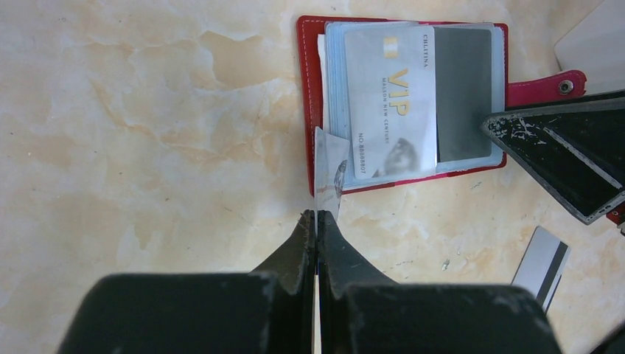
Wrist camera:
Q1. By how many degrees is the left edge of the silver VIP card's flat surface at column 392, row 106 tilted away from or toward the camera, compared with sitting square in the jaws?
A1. 16 degrees toward

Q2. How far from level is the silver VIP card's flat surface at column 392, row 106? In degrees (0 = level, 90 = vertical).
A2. 5 degrees

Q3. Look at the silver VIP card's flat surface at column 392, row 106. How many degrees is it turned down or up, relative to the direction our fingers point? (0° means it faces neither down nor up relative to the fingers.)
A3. 41 degrees up

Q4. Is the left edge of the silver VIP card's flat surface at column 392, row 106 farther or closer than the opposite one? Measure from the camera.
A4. closer

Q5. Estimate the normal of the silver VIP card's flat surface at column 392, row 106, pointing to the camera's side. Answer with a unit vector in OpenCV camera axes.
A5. [0.26, 0.15, -0.95]

